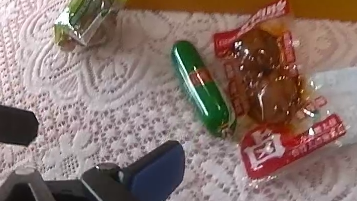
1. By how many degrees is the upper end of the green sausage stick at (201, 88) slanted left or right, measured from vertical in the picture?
28° left
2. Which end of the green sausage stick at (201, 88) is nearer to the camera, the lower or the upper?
lower
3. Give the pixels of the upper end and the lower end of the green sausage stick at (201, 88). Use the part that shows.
(177, 41) and (226, 133)
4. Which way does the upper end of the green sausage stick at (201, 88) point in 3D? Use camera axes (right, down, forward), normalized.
[-0.33, -0.71, 0.63]
